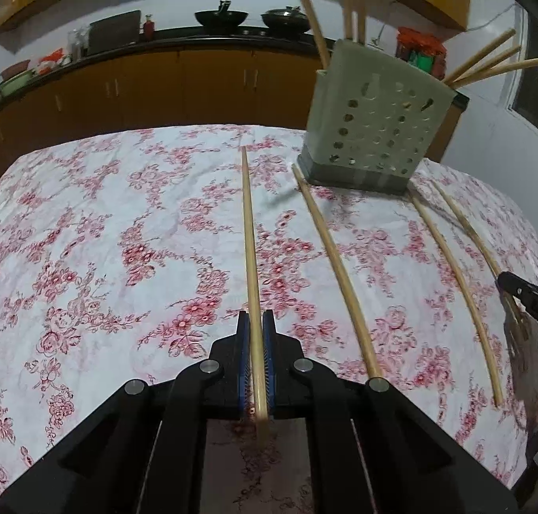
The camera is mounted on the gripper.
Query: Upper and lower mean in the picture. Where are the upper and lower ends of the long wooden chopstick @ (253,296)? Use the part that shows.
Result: (243,146) and (264,444)
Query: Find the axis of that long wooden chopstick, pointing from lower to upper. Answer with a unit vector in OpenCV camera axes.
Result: (-0.10, -0.73, 0.67)
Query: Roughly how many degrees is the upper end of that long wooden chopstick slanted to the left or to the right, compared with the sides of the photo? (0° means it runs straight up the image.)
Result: left by 4°
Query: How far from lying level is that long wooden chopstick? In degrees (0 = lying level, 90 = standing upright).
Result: 4°
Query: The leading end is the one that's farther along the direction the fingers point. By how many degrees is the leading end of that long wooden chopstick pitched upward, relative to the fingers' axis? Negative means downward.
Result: 32
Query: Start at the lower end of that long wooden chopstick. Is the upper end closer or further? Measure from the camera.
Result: further
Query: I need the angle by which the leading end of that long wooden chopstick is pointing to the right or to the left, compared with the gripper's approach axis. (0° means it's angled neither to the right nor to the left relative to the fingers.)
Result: left by 4°
